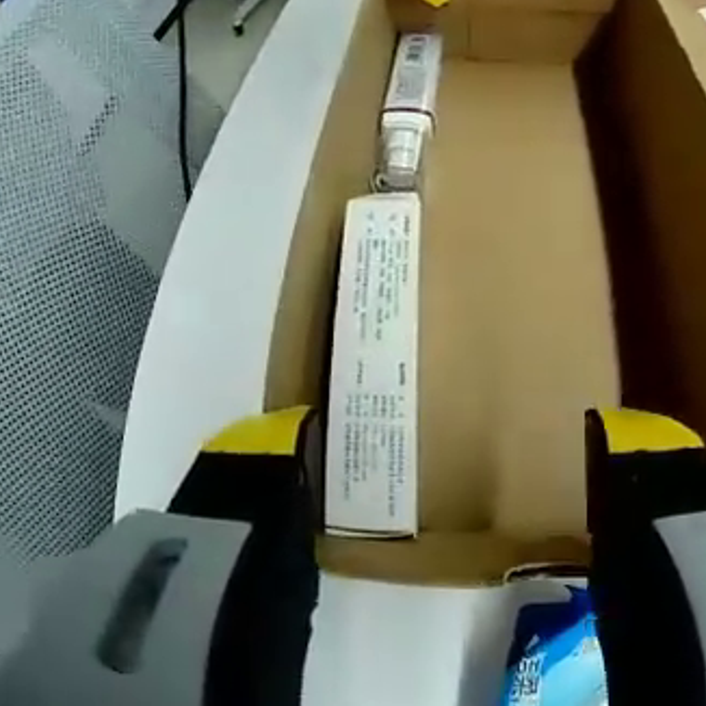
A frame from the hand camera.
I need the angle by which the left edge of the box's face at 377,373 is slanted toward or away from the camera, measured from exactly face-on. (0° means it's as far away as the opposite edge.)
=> away by 8 deg
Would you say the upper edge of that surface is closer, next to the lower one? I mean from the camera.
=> nope
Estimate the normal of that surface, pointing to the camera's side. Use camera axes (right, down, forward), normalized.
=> (-0.18, -0.25, -0.95)
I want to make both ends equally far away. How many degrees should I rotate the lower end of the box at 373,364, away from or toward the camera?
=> turn it away from the camera by 15 deg
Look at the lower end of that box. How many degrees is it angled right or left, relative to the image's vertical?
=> left by 3 deg
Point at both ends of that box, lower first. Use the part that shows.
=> 367,535 and 387,191
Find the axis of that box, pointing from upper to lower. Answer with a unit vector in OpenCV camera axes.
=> (-0.08, 0.97, -0.24)
